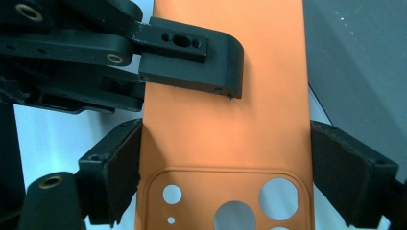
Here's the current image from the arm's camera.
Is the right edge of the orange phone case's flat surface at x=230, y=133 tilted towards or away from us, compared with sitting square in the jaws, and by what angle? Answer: 1° towards
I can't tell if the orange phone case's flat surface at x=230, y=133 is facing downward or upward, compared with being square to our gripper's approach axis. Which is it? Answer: Up
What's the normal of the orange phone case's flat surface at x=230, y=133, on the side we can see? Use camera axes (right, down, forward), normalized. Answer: [0.00, -0.19, -0.98]
